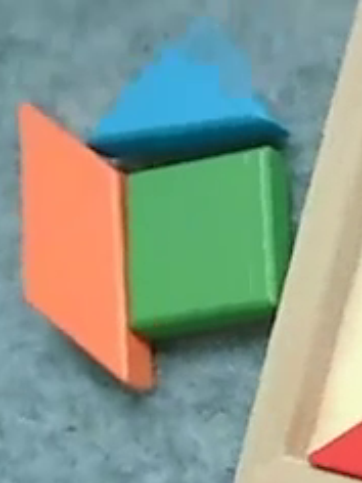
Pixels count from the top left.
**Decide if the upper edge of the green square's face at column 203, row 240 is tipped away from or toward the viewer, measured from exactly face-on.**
away

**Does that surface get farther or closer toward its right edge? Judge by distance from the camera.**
closer

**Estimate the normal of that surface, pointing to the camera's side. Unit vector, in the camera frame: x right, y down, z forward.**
[-0.60, -0.32, -0.74]

